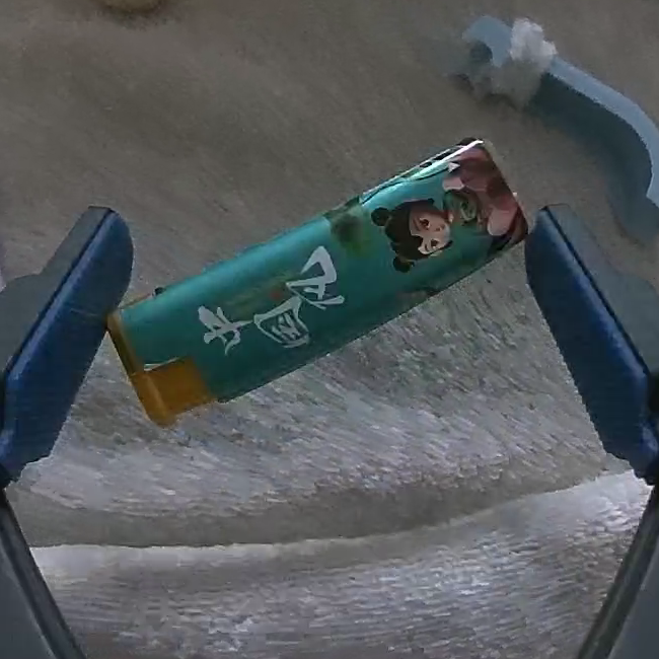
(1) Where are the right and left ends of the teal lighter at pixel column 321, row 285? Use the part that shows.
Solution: column 505, row 175 and column 130, row 380
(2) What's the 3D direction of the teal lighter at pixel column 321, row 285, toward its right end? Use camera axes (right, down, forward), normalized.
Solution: [0.87, -0.50, 0.06]
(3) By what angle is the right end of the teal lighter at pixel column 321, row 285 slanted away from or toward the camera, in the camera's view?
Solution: 5° away
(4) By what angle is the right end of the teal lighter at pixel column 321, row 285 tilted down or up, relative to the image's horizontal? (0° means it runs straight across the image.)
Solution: 29° up
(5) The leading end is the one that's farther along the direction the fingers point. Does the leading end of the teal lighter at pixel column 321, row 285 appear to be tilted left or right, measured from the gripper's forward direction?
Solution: Right
